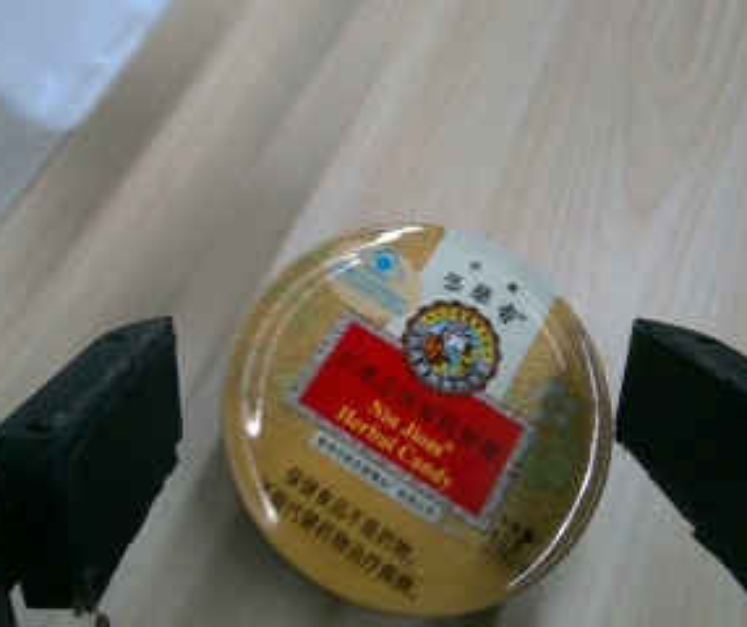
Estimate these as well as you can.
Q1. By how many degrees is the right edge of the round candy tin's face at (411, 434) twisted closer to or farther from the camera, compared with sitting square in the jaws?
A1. 4 deg farther.

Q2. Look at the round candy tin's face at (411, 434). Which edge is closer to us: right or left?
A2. Left.

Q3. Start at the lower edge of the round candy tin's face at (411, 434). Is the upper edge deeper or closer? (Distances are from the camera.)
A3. Deeper.

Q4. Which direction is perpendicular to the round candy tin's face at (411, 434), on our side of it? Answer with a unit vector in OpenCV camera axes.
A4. (0.11, -0.34, -0.93)

